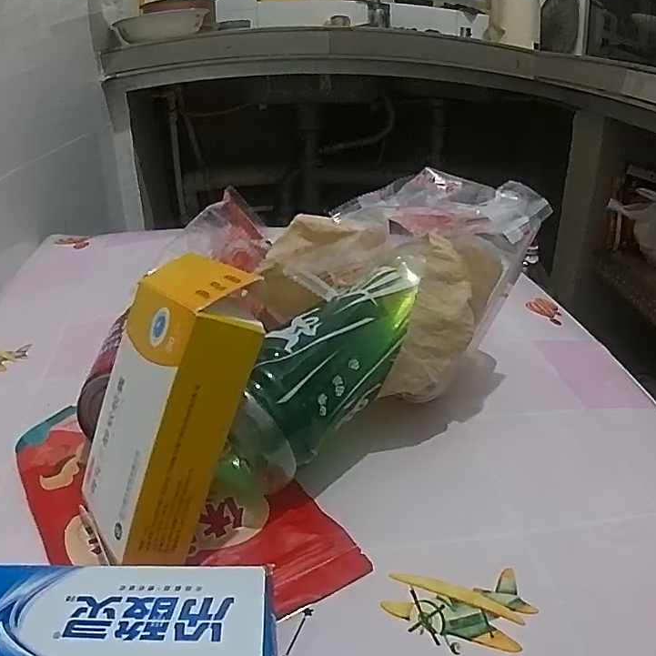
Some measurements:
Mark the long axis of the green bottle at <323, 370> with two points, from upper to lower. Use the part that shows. <407, 265> and <242, 477>
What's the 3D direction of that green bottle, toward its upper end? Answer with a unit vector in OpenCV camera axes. [0.52, -0.64, 0.56]
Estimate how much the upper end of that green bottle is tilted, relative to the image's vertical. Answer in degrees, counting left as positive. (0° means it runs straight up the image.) -38
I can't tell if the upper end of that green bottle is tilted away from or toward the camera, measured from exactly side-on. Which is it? away
